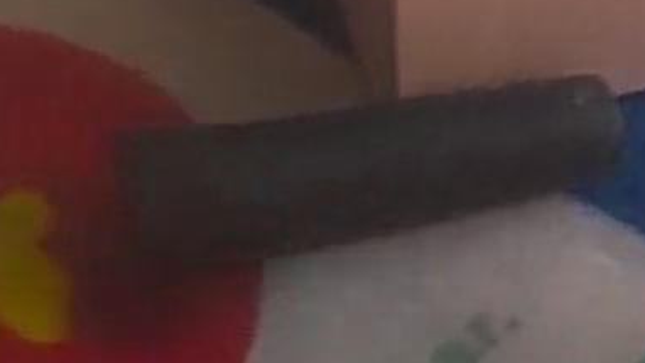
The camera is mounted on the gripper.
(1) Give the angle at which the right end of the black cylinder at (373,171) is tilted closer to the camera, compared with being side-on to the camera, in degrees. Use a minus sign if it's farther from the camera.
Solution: -16
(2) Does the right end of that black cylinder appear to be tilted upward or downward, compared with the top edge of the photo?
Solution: upward
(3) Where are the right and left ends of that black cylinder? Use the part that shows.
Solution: (622,123) and (123,210)
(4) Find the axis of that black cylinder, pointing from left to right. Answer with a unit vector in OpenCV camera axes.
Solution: (0.96, -0.17, 0.22)
